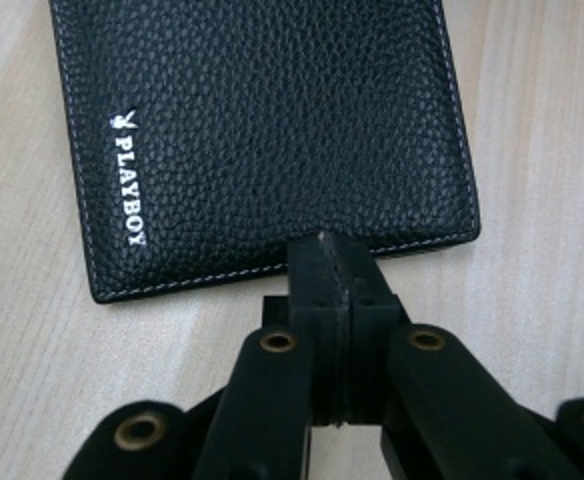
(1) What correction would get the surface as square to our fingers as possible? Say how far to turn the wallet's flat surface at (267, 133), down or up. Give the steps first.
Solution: Normal (right, down, forward): x=0.06, y=-0.17, z=-0.98
Fingers: x=0.00, y=-0.30, z=0.95
Result: turn it down by 27°
